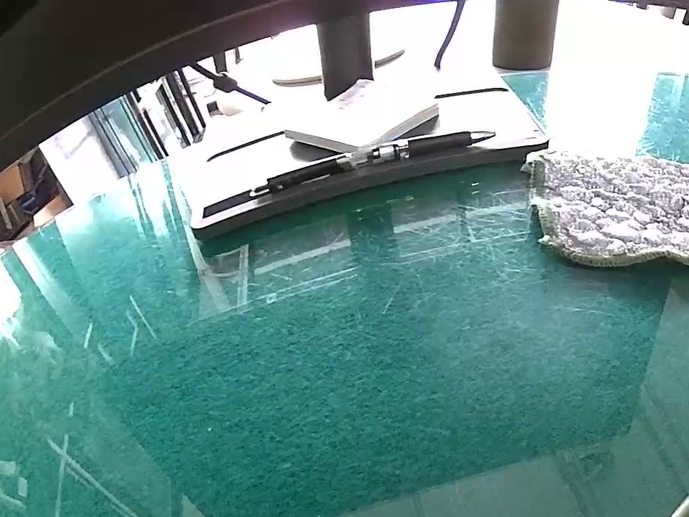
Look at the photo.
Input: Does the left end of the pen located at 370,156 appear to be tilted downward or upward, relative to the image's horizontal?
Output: Down.
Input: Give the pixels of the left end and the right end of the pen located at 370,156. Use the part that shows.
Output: 248,192 and 494,134
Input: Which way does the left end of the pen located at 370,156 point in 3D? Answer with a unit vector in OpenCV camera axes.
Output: x=-0.97, y=0.24, z=0.04
